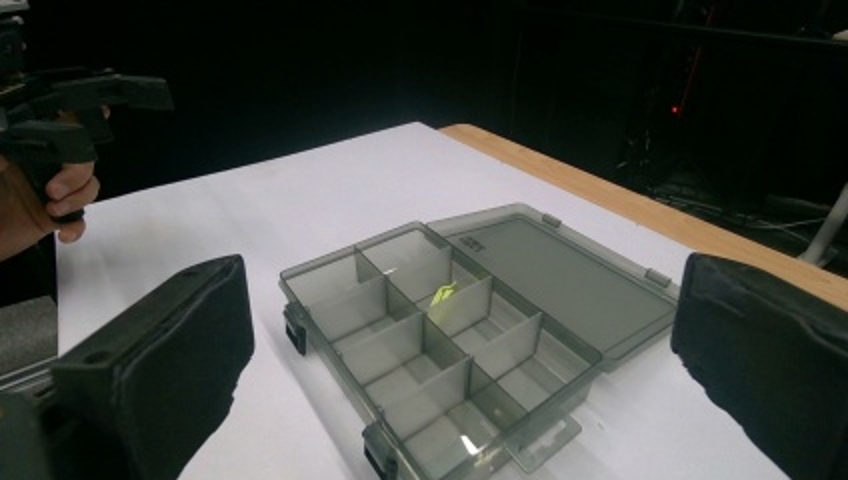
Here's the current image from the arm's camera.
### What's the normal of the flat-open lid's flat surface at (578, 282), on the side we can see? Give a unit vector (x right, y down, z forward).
[0.00, -0.82, -0.57]

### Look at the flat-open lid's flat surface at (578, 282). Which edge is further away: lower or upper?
The upper edge.

